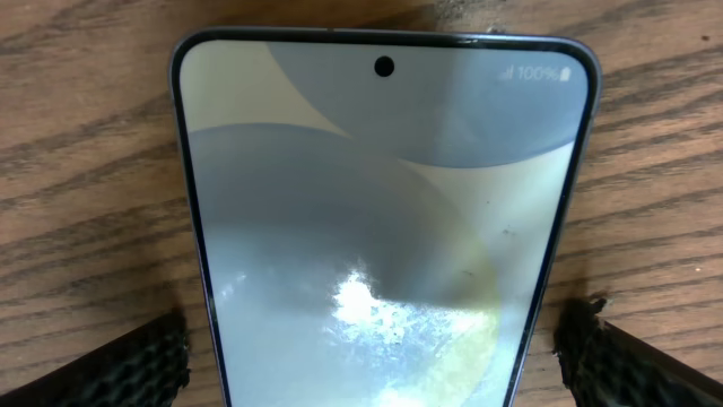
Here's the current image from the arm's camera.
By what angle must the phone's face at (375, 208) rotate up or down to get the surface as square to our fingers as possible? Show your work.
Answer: Normal (right, down, forward): (-0.01, 0.41, -0.91)
Fingers: (0.01, -0.44, 0.90)
Result: turn it down by 2 deg
